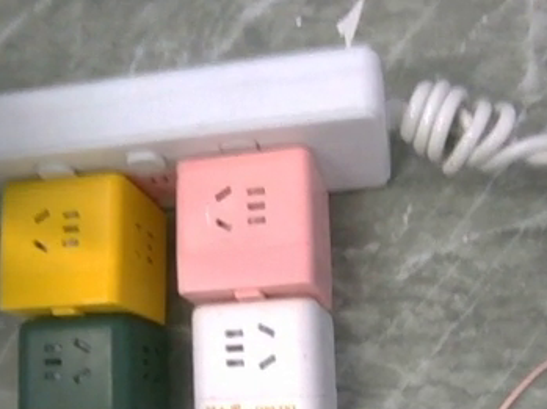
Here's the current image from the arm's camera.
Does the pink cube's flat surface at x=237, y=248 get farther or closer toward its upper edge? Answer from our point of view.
Farther
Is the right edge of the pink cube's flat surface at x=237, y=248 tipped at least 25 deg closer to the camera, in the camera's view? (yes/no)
No
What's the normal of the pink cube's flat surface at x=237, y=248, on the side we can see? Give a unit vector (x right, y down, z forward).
[-0.22, -0.30, -0.93]
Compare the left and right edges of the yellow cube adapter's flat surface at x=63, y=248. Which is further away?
The left edge
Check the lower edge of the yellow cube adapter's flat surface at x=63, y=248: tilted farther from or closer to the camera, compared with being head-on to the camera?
Closer to the camera
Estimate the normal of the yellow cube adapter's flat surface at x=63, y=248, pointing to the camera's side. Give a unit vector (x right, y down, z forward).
[-0.24, -0.28, -0.93]
